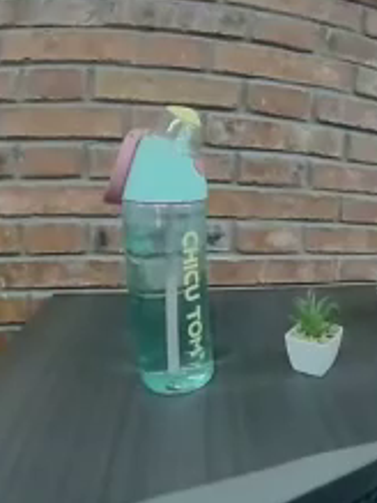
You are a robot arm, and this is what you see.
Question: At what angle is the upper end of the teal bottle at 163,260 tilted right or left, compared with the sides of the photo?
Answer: left by 4 degrees

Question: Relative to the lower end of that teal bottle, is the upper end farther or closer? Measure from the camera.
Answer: closer

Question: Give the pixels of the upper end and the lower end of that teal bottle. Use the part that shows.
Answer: 164,127 and 180,392

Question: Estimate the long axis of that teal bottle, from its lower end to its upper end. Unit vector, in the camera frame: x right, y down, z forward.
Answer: [-0.04, -0.97, -0.24]

